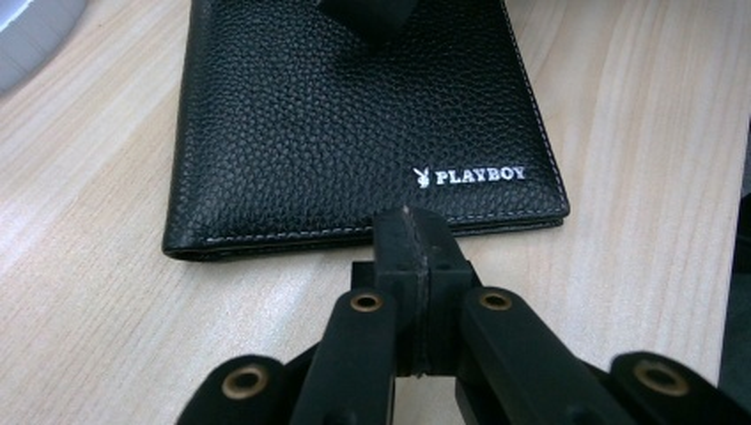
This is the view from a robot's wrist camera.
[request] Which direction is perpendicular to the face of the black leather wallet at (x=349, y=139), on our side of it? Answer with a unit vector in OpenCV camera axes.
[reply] (0.04, -0.37, -0.93)
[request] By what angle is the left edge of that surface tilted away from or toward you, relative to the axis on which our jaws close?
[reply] toward by 3 degrees
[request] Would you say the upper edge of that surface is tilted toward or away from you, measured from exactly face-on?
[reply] away
